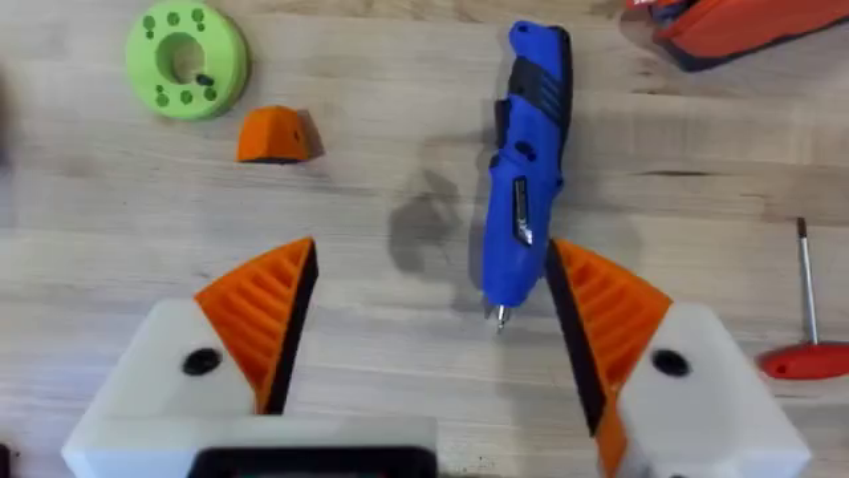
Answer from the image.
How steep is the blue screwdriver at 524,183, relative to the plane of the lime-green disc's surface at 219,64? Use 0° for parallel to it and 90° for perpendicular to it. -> 3°
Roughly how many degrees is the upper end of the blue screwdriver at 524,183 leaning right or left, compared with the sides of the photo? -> 8° right
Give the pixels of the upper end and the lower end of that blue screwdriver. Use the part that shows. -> 546,22 and 504,332
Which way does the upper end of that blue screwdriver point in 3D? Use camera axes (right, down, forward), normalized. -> (0.12, -0.99, -0.10)
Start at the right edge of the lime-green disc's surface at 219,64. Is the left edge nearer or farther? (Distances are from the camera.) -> Farther
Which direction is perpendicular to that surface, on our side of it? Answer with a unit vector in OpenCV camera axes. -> (-0.08, 0.14, -0.99)
